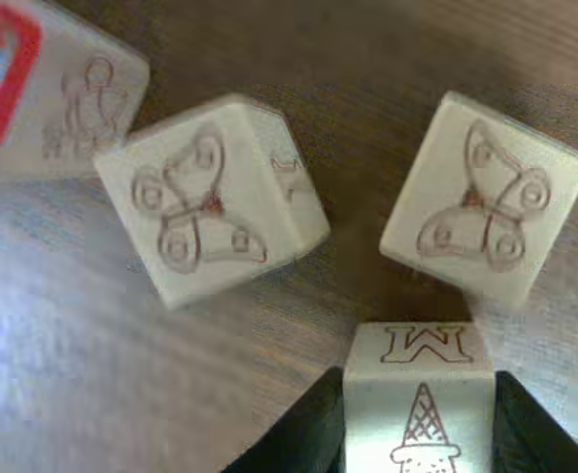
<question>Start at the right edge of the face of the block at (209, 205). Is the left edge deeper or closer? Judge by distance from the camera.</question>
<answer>Deeper.</answer>
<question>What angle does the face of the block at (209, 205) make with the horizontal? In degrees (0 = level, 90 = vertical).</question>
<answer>2°.</answer>
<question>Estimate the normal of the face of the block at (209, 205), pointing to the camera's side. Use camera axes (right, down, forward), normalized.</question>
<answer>(-0.30, 0.16, -0.94)</answer>
